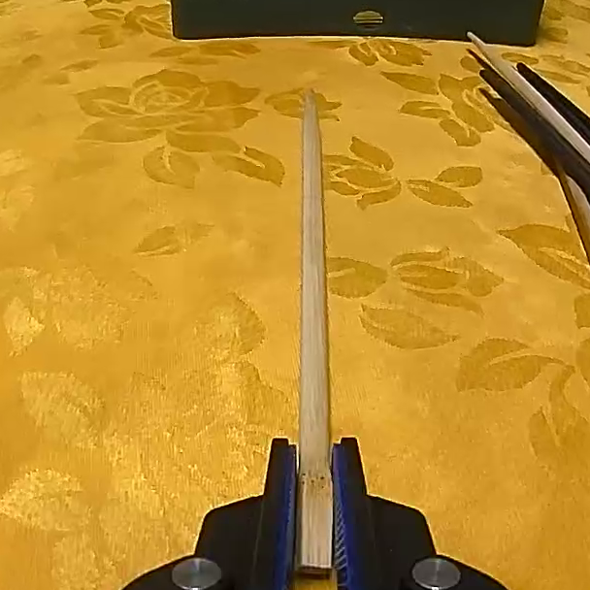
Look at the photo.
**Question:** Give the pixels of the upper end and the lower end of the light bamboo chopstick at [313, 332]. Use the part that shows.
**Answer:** [311, 91] and [313, 572]

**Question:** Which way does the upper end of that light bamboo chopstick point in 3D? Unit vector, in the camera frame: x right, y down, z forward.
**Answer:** [0.02, -0.71, 0.70]

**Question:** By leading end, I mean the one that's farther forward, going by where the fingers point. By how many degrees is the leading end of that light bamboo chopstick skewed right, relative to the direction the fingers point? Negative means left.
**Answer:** 1

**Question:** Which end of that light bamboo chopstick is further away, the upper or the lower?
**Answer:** upper

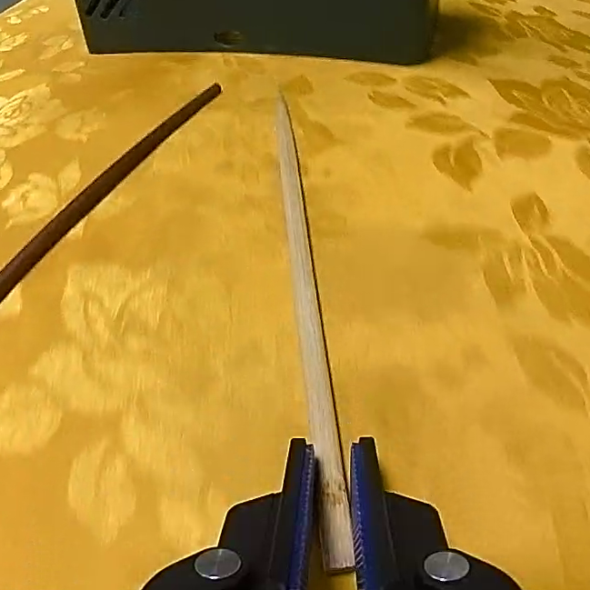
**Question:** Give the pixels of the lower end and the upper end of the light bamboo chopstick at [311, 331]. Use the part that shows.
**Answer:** [345, 570] and [280, 92]

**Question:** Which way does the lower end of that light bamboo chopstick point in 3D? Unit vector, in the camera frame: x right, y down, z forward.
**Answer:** [0.09, 0.74, -0.66]

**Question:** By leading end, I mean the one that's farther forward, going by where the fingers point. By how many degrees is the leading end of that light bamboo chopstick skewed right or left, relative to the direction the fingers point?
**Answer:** 9 degrees left

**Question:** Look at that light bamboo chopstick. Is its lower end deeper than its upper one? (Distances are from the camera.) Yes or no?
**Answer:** no

